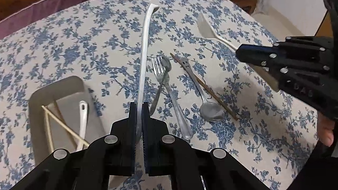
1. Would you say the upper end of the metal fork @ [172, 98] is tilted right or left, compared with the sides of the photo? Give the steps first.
Ends: upper [153, 57]; lower [190, 138]
Result: left
